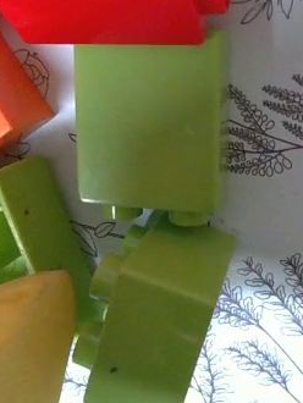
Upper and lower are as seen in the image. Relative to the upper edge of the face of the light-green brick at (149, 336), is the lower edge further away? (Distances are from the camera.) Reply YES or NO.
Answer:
YES
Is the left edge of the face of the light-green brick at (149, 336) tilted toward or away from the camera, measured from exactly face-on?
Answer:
Away from the camera.
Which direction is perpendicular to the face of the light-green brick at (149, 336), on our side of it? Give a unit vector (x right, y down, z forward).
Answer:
(-0.24, 0.29, -0.93)
